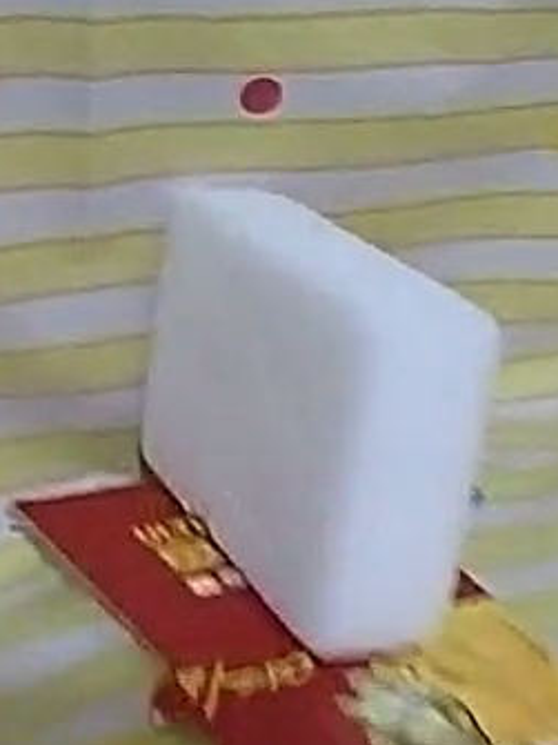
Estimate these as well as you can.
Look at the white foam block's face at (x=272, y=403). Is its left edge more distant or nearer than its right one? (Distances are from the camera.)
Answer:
more distant
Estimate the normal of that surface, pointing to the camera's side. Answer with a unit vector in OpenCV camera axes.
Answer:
(-0.87, -0.01, -0.50)
